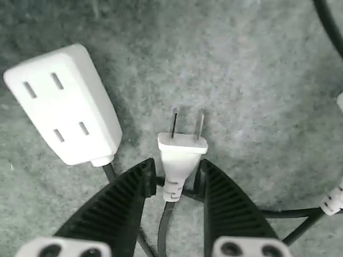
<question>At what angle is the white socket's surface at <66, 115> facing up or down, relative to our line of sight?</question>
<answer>29° down</answer>
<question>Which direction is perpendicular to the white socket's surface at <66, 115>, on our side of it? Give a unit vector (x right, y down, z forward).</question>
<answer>(-0.01, 0.49, -0.87)</answer>
